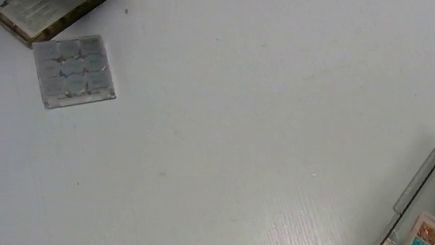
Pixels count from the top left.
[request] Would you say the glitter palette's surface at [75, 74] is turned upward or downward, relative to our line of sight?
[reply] Upward
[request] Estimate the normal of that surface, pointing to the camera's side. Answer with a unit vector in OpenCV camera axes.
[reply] x=-0.06, y=-0.50, z=-0.86
